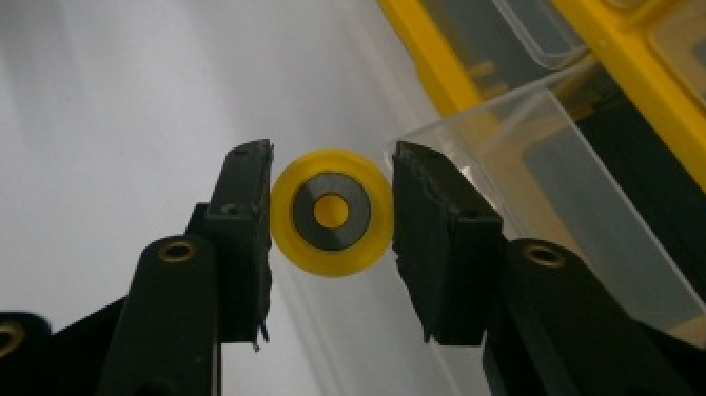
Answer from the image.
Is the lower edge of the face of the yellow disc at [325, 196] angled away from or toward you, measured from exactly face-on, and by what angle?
away by 1°
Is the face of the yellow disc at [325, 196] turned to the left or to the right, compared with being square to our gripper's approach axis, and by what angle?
left by 5°
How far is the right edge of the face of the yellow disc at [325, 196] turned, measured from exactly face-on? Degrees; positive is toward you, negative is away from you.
-1
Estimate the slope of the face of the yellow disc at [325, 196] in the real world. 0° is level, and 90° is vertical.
17°
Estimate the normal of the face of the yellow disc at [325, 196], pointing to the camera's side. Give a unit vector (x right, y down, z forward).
x=0.08, y=0.03, z=-1.00
